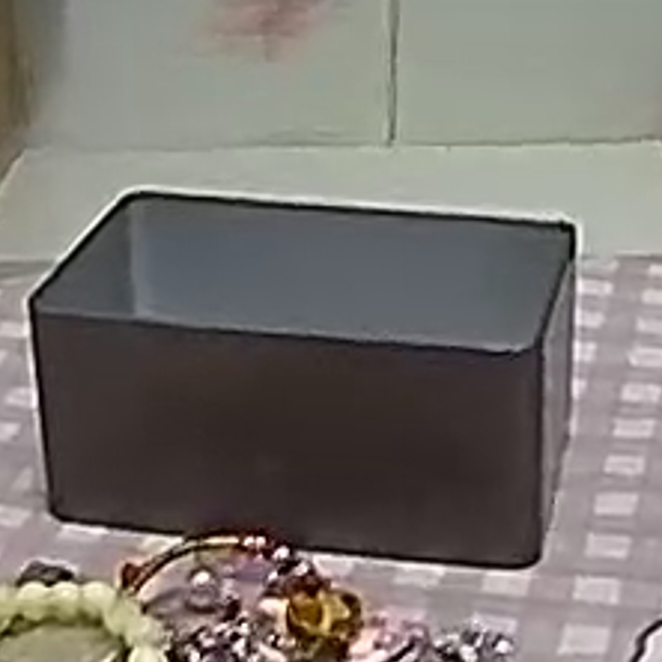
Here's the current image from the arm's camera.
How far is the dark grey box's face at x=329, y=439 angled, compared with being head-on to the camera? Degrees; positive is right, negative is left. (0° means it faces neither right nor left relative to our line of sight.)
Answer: -14
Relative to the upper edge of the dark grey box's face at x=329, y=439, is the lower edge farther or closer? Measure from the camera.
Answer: Farther.
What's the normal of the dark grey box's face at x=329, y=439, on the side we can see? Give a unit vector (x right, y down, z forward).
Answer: x=-0.22, y=0.40, z=-0.89
